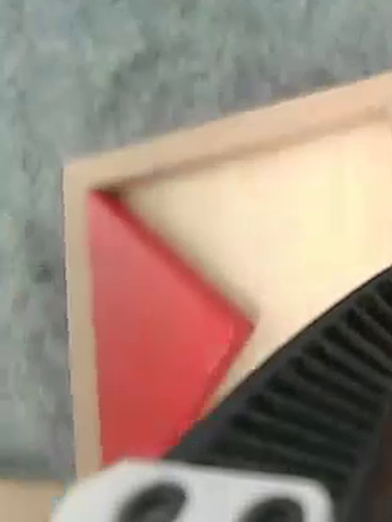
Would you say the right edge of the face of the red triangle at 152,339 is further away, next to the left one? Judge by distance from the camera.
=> no
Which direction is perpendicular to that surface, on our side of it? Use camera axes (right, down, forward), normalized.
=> (-0.64, -0.04, -0.77)
